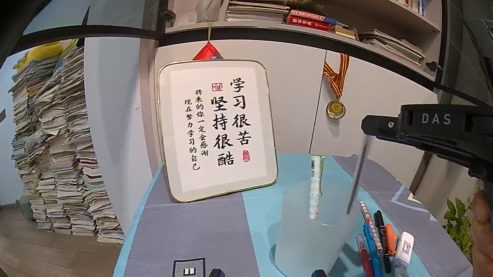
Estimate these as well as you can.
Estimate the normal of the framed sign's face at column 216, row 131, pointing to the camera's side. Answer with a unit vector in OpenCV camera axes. [0.34, -0.13, -0.93]
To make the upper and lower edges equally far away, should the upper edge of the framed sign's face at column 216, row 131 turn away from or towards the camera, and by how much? Turn it towards the camera by 10°
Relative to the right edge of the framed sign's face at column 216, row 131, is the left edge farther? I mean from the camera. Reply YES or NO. NO
